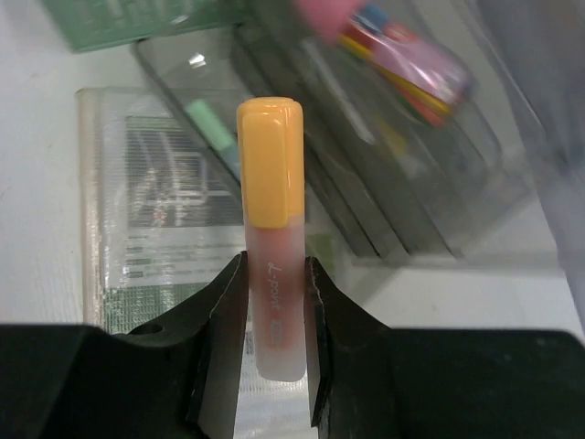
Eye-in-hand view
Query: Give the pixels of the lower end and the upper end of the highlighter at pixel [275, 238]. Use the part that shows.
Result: [283, 381] and [267, 97]
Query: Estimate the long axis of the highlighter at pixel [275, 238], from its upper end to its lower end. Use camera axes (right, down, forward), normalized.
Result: [0.03, 0.91, 0.41]
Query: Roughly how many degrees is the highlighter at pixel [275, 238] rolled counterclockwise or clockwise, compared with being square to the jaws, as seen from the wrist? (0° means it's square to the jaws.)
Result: 2 degrees CCW.
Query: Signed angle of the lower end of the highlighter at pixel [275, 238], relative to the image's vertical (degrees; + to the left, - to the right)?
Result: -3
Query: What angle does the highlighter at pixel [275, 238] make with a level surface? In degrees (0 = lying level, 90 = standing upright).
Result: 30 degrees.
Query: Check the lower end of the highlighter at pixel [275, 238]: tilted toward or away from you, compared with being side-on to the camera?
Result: Away.
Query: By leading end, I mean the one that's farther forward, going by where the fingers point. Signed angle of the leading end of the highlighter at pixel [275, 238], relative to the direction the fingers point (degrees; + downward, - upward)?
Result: -64
